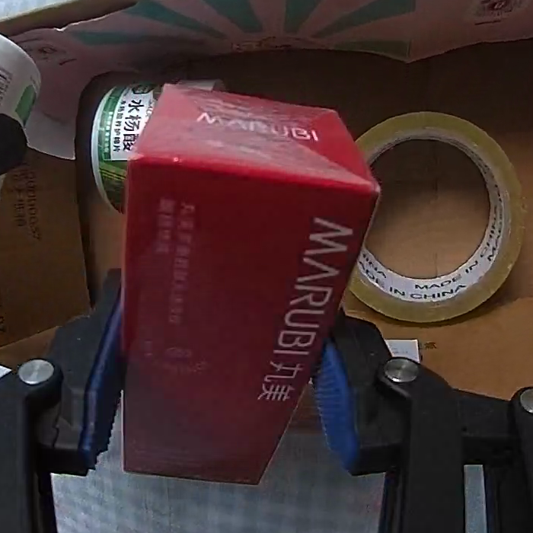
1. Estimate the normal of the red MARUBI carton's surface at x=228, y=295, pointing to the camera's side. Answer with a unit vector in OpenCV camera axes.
x=0.03, y=0.57, z=-0.82
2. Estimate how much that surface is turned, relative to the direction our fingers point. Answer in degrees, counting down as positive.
8
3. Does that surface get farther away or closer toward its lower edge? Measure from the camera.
farther away
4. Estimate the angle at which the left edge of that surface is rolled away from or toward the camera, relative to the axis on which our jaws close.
away by 4°
